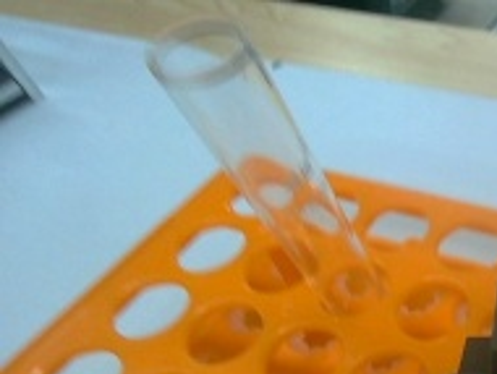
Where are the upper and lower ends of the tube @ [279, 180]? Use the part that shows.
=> [180, 25] and [360, 307]
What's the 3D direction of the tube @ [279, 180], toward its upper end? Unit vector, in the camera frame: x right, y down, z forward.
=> (-0.41, -0.65, -0.64)
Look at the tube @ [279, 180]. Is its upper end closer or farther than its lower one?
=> Closer
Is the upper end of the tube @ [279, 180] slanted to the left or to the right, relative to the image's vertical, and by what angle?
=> To the left by 33 degrees
